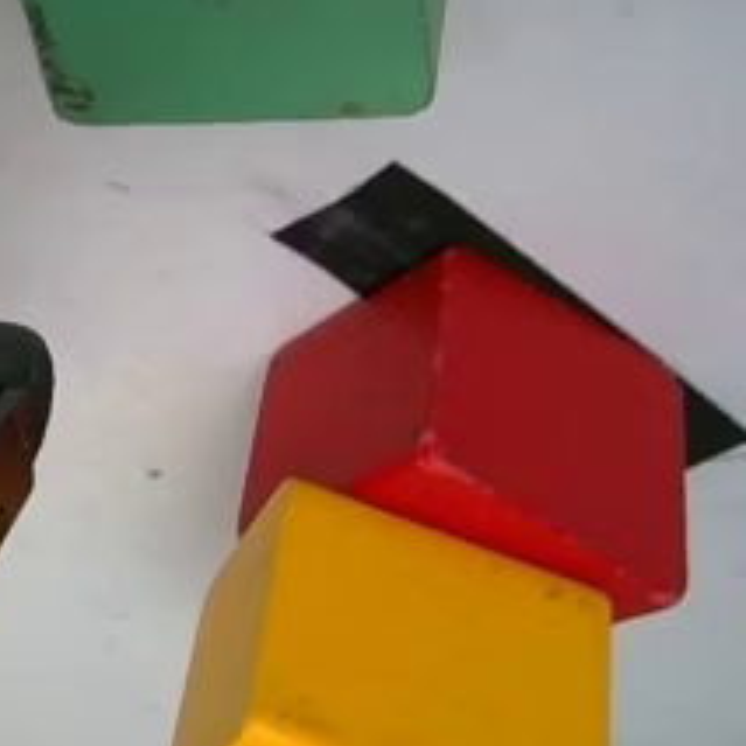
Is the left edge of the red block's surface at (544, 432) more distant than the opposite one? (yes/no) No
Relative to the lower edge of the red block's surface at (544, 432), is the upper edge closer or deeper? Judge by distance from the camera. Deeper
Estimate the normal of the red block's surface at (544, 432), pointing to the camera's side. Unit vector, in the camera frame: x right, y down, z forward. x=0.63, y=-0.45, z=-0.64
